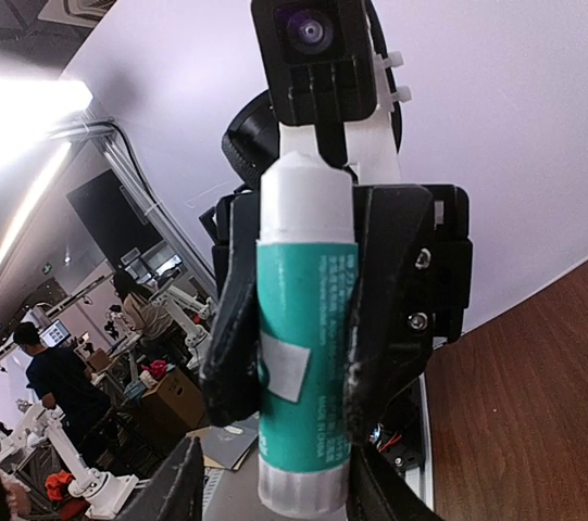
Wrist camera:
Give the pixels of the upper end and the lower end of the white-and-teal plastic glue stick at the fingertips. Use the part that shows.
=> <306, 152> and <297, 517>
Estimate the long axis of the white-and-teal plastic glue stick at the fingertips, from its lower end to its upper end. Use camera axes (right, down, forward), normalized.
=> [0.01, -1.00, 0.03]
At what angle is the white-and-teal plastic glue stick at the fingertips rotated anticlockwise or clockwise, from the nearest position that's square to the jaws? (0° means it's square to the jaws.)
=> Clockwise by 2°
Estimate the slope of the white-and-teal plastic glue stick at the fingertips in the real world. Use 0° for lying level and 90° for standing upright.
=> 50°
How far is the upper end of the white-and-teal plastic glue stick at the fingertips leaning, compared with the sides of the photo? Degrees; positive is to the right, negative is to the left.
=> 1
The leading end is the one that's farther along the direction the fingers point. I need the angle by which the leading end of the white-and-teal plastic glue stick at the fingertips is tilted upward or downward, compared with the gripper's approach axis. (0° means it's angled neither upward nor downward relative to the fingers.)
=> Up by 65°
